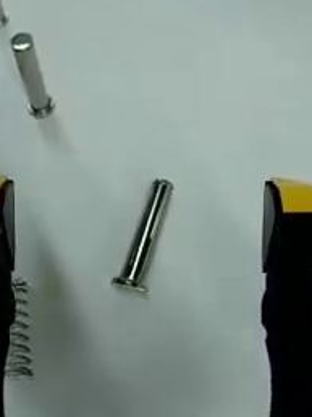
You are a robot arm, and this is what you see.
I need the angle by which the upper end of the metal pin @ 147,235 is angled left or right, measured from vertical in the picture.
Right by 18 deg
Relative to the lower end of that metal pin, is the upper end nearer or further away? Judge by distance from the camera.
Further away
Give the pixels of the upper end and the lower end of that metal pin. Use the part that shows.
163,179 and 128,289
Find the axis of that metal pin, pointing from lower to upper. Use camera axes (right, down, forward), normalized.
[0.26, -0.92, 0.28]
